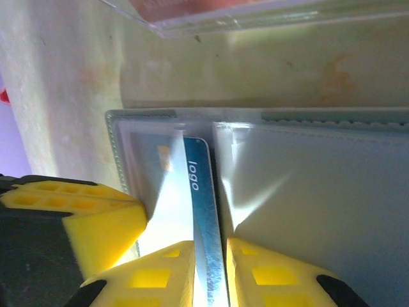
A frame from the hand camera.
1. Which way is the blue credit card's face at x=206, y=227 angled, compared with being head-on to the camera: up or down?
Down.
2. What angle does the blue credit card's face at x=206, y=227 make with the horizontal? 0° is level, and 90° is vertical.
9 degrees.
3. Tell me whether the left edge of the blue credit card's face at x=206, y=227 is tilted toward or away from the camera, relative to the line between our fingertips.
Away.
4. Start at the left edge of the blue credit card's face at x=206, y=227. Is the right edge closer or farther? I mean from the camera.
Closer.
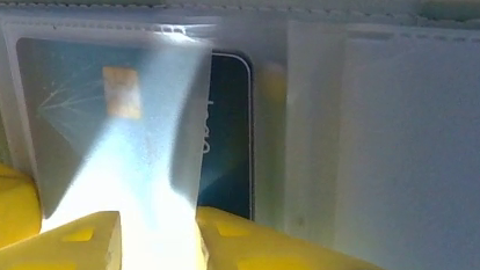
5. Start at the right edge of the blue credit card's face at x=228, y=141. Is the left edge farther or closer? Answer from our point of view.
Farther.
